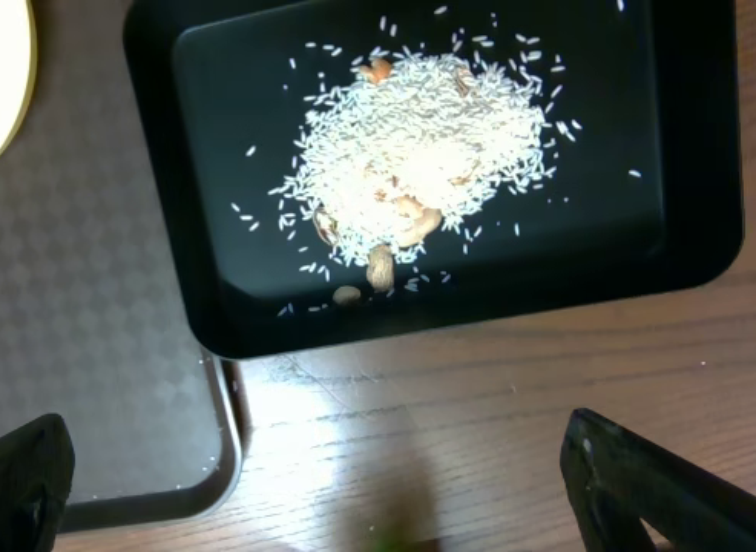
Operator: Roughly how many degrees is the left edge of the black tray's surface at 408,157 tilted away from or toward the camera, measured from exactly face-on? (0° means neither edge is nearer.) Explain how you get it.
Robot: Normal (right, down, forward): x=0.07, y=0.19, z=-0.98
Result: 7° toward the camera
